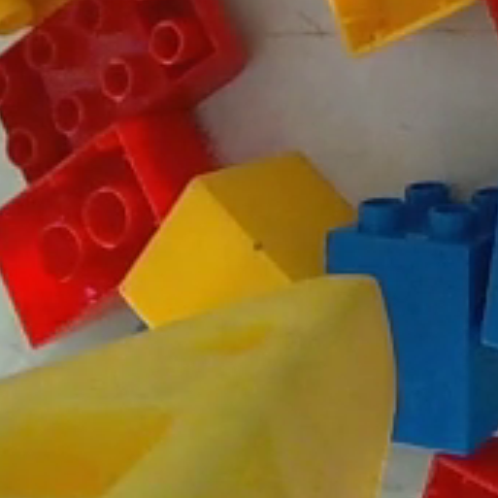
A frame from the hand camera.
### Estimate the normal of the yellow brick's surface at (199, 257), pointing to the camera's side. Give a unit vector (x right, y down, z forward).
x=-0.63, y=0.22, z=-0.74

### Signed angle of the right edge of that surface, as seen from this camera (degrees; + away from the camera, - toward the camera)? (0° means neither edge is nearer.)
-43

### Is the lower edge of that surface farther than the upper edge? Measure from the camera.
yep

